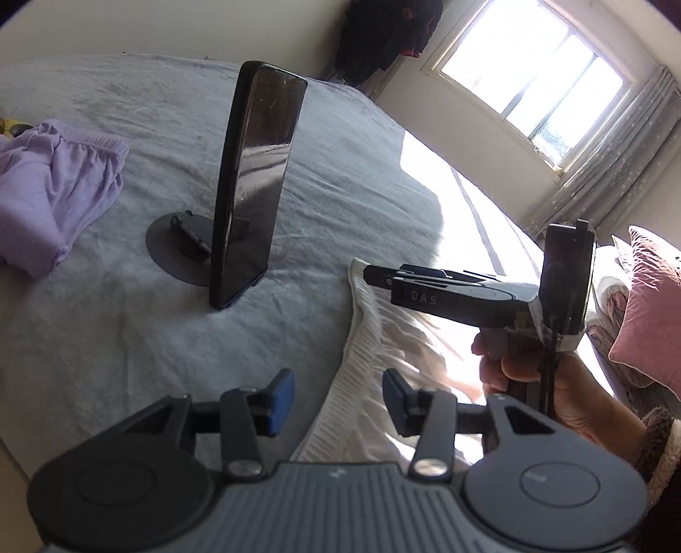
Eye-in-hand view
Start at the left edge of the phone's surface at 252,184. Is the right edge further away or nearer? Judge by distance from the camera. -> further away
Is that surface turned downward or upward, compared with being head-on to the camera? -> down
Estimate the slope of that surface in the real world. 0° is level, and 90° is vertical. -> 71 deg
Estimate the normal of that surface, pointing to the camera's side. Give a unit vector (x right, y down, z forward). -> x=0.92, y=0.35, z=-0.14
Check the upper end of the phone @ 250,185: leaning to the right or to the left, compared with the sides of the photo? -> right
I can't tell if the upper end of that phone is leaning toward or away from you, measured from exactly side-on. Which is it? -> toward
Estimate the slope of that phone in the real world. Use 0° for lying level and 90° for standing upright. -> 70 deg
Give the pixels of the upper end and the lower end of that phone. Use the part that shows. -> 279,65 and 232,310
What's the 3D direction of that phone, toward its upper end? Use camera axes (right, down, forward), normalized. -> x=0.27, y=-0.87, z=-0.42
